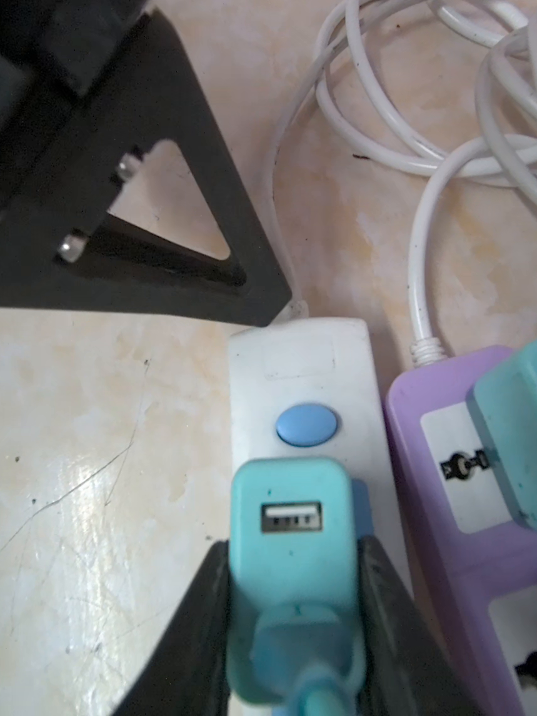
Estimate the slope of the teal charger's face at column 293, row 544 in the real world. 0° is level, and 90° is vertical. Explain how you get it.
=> Normal (right, down, forward): x=-0.08, y=-0.35, z=-0.93
Up: x=-0.11, y=-0.31, z=-0.94
Result: 3°
